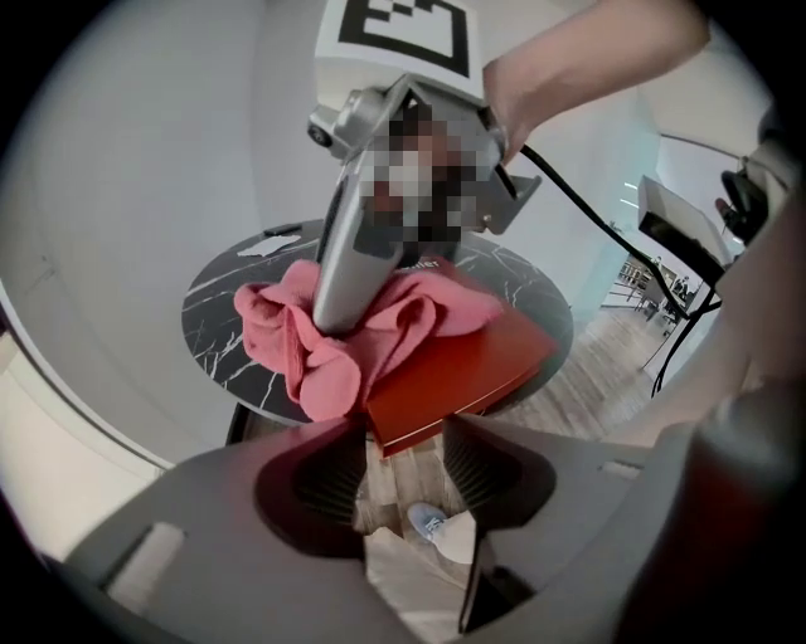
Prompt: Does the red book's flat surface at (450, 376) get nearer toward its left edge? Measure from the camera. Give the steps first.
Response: Normal (right, down, forward): [0.10, -0.73, -0.68]
Result: yes

